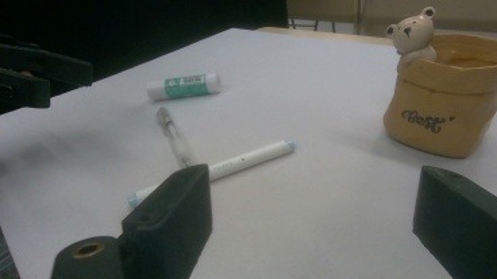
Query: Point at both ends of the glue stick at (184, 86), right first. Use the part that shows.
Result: (219, 82) and (147, 92)
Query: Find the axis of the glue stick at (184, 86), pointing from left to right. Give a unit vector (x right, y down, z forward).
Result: x=0.97, y=-0.12, z=-0.19
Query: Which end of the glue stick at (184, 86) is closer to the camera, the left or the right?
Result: the right end
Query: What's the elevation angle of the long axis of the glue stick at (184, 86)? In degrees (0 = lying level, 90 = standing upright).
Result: 1°
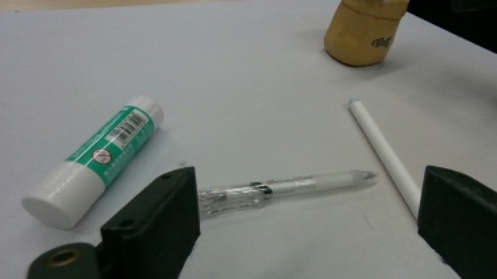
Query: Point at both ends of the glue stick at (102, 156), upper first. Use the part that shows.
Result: (154, 102) and (40, 220)
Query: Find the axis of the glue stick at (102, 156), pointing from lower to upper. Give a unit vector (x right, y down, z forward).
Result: x=0.29, y=-0.62, z=0.73
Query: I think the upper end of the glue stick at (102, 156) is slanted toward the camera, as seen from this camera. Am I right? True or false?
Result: false
